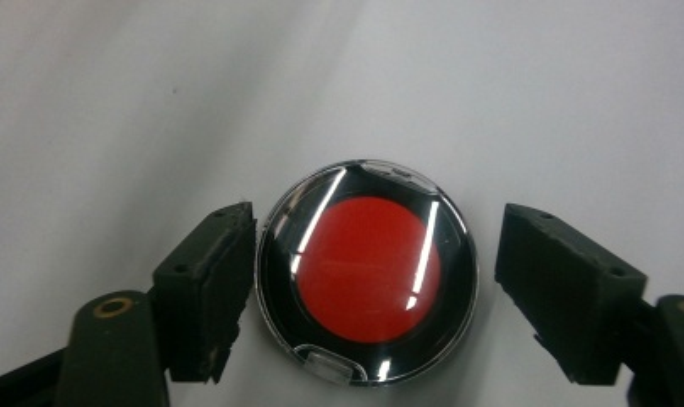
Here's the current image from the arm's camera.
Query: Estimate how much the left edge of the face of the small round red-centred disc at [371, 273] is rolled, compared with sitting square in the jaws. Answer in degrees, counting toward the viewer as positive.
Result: 1
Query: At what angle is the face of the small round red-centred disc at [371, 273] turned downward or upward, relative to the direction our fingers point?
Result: up by 32°
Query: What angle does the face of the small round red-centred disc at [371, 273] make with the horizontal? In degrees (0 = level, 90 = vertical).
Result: 1°
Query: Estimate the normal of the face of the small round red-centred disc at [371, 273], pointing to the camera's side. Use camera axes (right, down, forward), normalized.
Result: x=0.01, y=-0.25, z=-0.97
